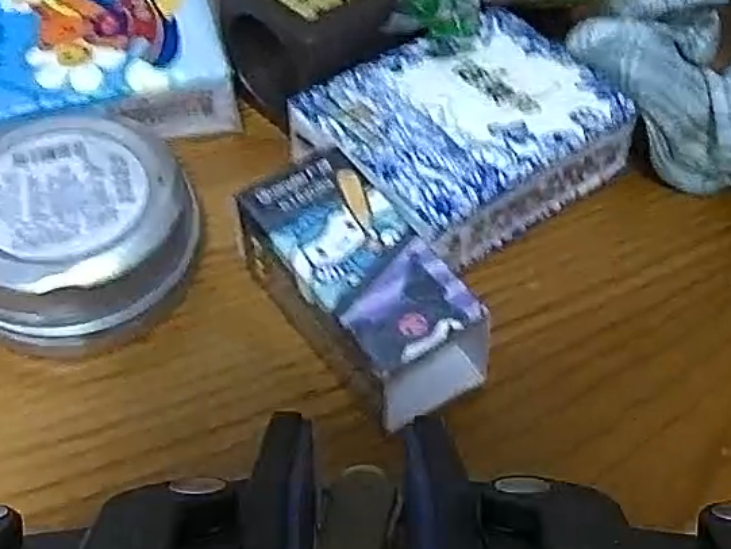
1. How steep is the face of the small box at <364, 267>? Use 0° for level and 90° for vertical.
6 deg
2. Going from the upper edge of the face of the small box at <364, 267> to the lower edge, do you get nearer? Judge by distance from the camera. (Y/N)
Y
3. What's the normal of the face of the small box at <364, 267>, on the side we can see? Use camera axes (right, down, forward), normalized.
x=0.06, y=-0.55, z=-0.83
